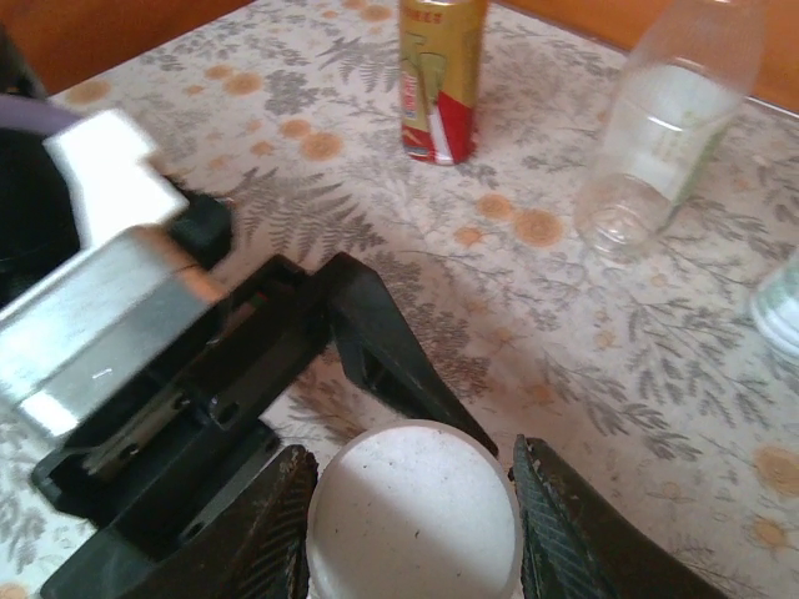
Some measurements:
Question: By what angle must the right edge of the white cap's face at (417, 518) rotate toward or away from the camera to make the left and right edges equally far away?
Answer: Turn it away from the camera by 2 deg

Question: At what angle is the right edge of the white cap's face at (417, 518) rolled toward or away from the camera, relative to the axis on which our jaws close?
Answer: Toward the camera by 2 deg

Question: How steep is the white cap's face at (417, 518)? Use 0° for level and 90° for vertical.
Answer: 6 deg

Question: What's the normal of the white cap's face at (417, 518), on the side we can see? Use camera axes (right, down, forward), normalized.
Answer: [-0.06, -0.47, -0.88]

